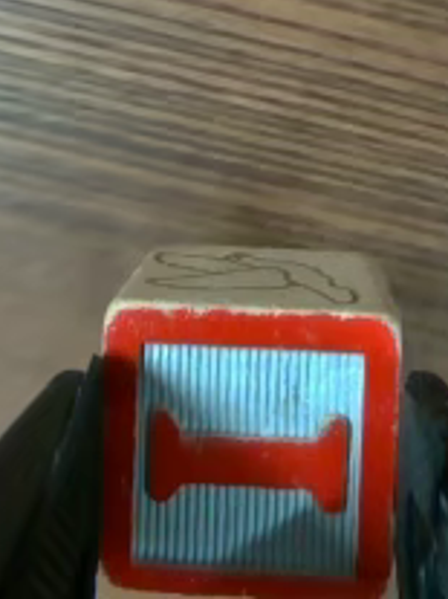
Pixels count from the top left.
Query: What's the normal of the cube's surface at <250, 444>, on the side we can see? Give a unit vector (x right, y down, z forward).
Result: x=-0.09, y=0.17, z=-0.98
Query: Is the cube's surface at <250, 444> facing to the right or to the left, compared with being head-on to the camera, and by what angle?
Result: 4° left
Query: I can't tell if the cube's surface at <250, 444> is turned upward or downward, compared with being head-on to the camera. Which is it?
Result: Down
